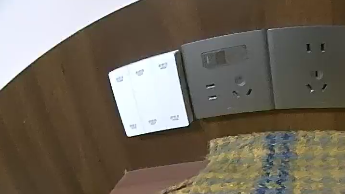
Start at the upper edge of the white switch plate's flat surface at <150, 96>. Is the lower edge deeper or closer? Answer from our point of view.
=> Deeper
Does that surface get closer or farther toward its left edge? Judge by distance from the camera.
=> Farther
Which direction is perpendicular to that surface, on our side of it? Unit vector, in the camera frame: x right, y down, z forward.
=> (-0.42, 0.31, -0.85)
